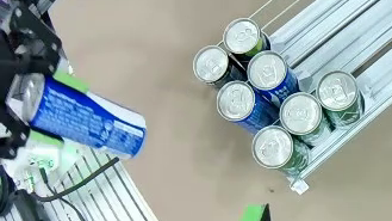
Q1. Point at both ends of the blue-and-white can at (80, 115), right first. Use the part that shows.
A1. (144, 139) and (18, 90)

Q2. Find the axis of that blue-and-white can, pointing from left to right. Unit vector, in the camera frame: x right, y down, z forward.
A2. x=0.76, y=0.31, z=0.57

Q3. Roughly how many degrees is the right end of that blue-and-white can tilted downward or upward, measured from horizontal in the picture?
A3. 21° down.

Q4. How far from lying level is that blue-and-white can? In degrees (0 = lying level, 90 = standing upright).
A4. 62°.

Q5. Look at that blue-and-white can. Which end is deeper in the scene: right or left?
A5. Right.

